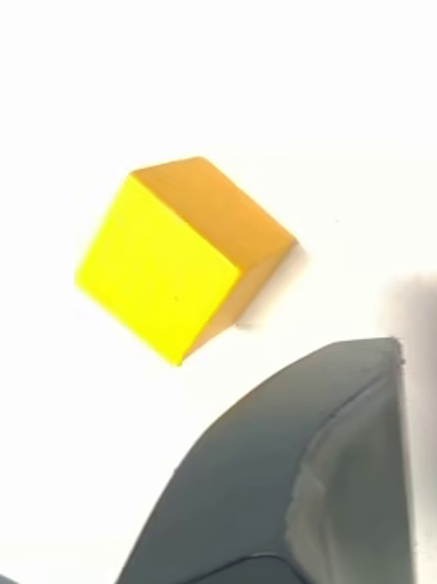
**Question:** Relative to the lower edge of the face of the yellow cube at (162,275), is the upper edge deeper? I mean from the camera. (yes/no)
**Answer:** no

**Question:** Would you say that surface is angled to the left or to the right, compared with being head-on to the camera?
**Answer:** left

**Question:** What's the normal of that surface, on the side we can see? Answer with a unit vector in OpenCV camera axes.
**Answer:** [-0.44, 0.30, -0.85]

